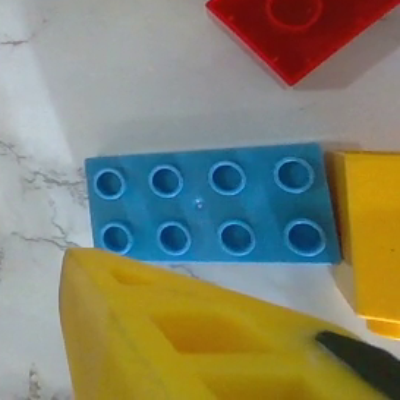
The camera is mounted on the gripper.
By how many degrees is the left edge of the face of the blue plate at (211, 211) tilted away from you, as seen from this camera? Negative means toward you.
1
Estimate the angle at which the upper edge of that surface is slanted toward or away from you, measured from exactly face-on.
6° toward me
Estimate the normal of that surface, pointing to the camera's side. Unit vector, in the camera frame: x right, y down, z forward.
(-0.03, 0.08, -1.00)
